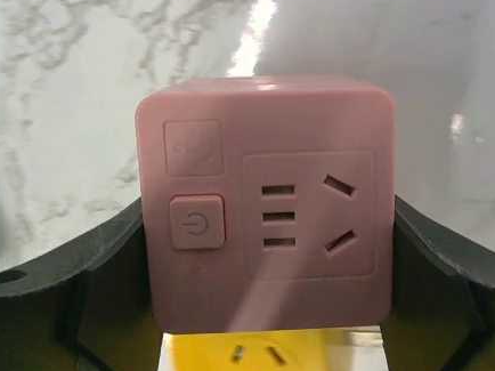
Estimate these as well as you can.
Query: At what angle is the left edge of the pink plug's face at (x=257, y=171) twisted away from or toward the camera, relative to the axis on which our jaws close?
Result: Toward by 1 degree
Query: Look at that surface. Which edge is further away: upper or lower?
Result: Lower
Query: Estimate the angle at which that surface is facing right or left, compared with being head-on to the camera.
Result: Left by 1 degree
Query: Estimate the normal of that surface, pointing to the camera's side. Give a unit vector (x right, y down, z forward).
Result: (-0.04, 0.18, -0.98)
